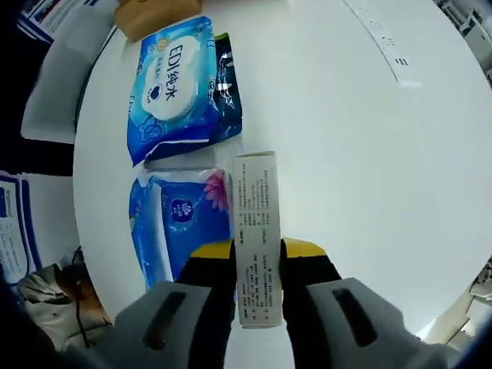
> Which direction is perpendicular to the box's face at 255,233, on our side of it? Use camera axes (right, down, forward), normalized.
x=-0.13, y=-0.16, z=-0.98
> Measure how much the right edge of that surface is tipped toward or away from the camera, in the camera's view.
Toward the camera by 4°.
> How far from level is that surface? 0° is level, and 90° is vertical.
8°.
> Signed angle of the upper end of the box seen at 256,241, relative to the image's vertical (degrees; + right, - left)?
-3
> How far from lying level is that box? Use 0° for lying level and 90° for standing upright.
8°.
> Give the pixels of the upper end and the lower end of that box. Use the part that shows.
252,152 and 260,327
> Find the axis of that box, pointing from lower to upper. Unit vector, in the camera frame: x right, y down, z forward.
x=-0.03, y=-0.99, z=0.17
